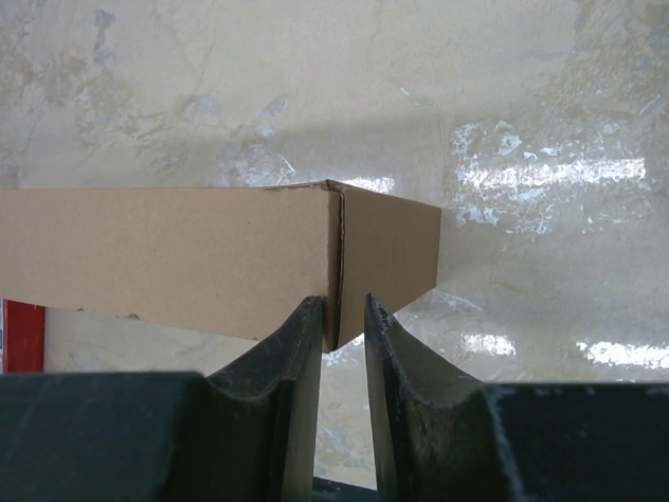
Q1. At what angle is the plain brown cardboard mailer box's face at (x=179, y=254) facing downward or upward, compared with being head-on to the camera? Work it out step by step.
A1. Normal (right, down, forward): [-0.44, 0.06, -0.89]
Result: Downward by 6 degrees

